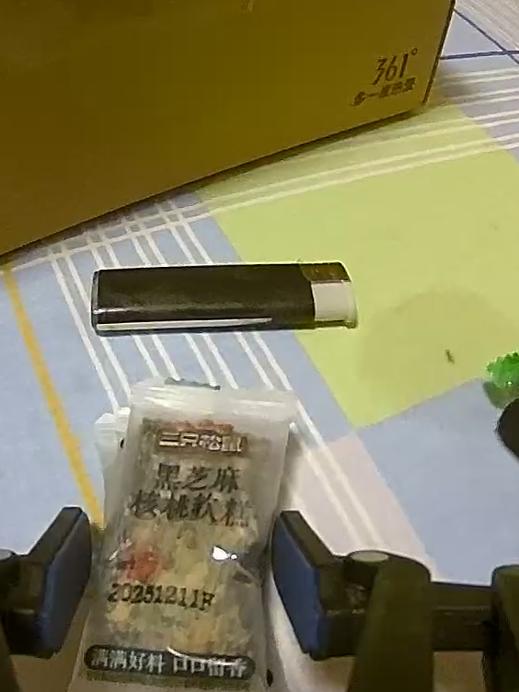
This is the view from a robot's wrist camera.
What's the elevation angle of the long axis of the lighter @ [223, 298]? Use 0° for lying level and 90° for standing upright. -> 1 degree
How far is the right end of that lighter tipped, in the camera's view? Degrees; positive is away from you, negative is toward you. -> 5
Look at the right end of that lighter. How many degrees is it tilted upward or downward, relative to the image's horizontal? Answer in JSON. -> {"direction": "up", "degrees": 1}
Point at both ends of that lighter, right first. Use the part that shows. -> [357, 297] and [90, 301]
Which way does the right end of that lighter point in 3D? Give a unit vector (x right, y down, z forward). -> [0.99, -0.02, 0.13]
